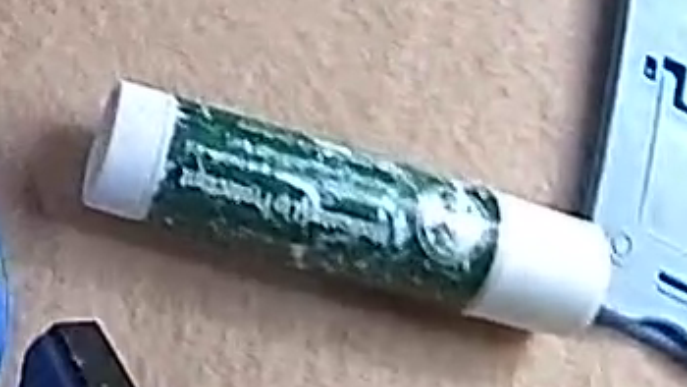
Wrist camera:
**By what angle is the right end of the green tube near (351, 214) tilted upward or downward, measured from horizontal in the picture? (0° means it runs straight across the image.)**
16° downward

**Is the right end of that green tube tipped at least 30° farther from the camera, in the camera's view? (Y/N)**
N

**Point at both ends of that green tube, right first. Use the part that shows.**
(606, 289) and (92, 137)

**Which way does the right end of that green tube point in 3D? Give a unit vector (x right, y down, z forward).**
x=0.91, y=0.27, z=0.33

